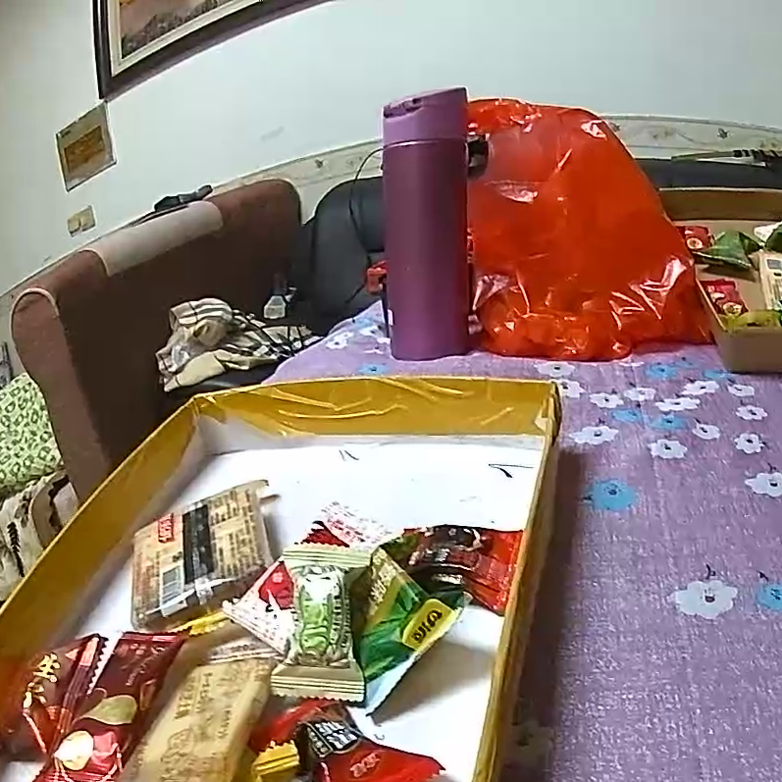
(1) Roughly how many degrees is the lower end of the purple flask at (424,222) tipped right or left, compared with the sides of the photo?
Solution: 2° right
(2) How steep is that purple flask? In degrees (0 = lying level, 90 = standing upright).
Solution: 82°
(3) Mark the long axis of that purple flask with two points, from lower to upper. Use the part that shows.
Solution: (431,359) and (422,89)
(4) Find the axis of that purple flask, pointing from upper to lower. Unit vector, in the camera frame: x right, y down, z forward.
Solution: (0.12, 0.96, 0.26)
